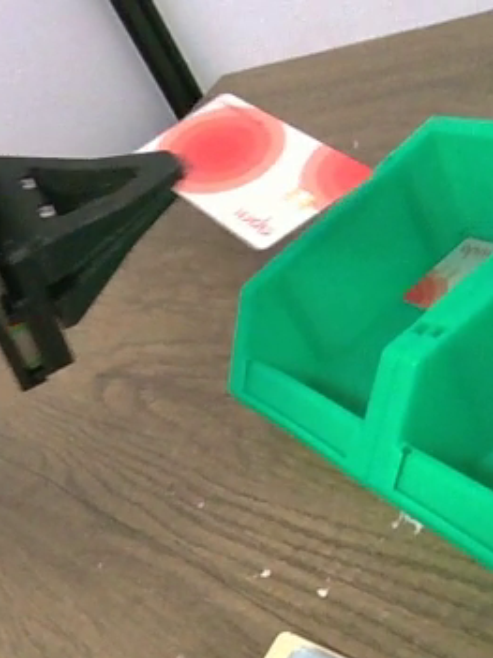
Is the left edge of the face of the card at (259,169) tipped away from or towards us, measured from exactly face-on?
Away
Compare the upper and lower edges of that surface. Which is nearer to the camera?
Lower
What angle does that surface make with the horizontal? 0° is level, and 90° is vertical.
23°
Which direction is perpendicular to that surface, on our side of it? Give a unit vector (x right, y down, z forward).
[-0.09, -0.62, -0.78]
